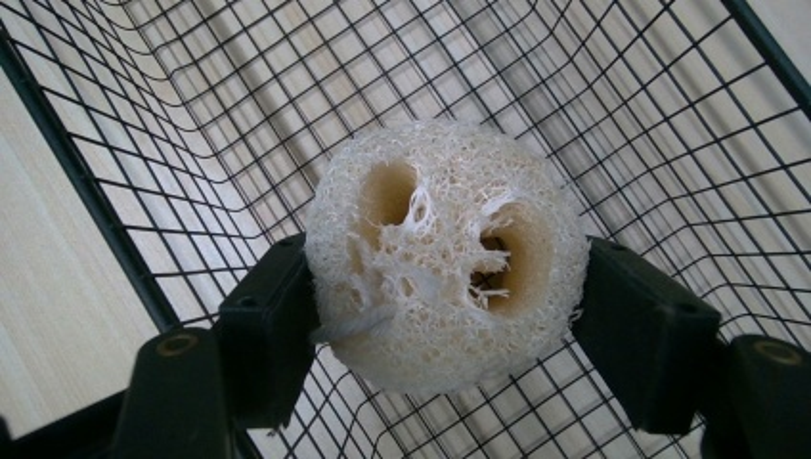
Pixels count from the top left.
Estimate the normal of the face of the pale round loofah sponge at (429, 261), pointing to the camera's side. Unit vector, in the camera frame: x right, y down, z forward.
x=0.04, y=-0.17, z=-0.98
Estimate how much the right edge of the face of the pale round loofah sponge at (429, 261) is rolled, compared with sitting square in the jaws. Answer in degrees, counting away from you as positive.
2
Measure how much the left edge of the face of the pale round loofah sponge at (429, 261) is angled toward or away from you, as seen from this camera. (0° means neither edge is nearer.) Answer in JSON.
{"direction": "toward", "degrees": 6}
